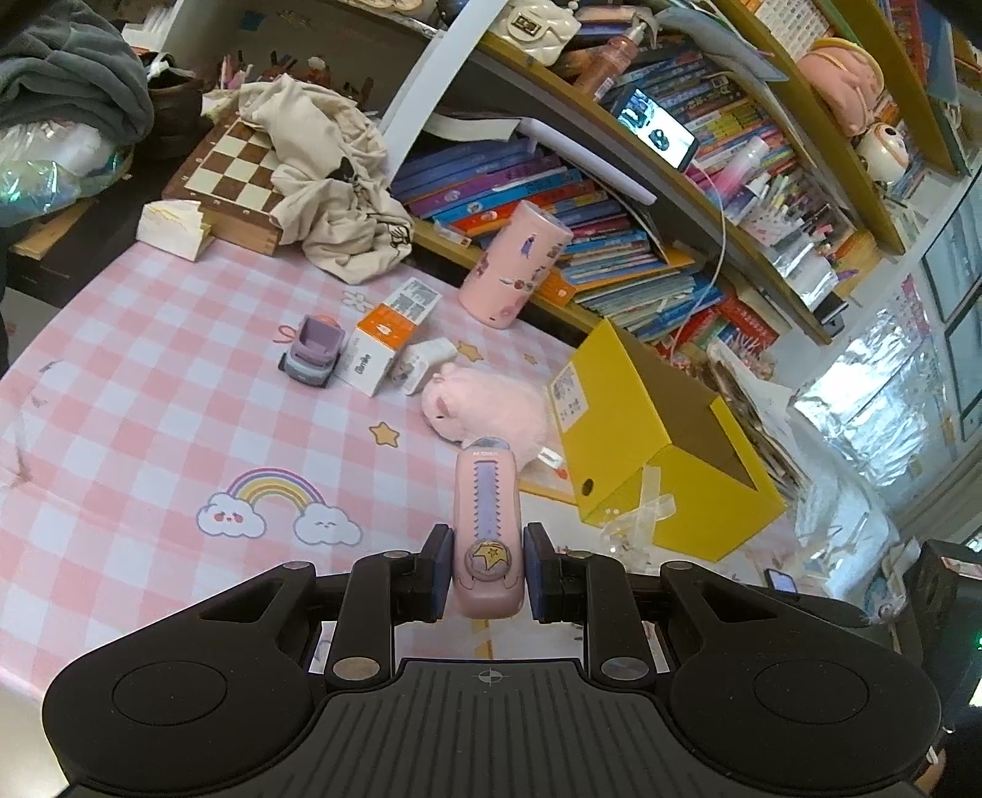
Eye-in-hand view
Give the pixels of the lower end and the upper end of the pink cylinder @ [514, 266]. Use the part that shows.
[478, 320] and [550, 214]

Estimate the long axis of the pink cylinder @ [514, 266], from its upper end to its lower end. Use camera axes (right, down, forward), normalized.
(-0.52, 0.70, 0.49)

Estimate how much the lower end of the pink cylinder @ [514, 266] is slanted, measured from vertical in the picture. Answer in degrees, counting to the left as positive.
34

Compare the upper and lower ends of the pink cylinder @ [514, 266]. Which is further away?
The lower end

